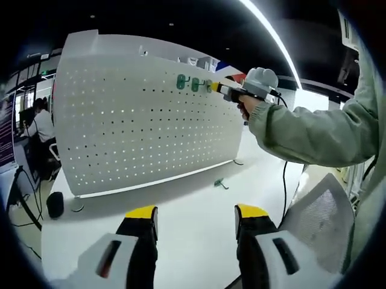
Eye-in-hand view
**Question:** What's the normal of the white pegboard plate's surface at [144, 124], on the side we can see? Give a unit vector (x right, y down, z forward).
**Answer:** (0.59, 0.32, -0.74)

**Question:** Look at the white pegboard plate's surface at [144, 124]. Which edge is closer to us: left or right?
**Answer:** Left

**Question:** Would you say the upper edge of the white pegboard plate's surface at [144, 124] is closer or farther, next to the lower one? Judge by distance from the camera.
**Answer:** Closer

